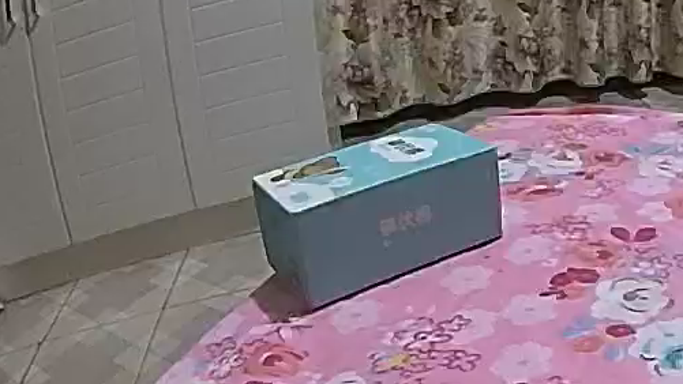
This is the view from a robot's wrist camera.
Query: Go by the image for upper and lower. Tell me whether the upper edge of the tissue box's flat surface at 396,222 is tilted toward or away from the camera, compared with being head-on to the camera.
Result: Toward.
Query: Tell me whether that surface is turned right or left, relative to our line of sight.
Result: Right.
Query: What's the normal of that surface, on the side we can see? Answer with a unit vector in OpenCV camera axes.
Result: (0.34, 0.17, -0.92)
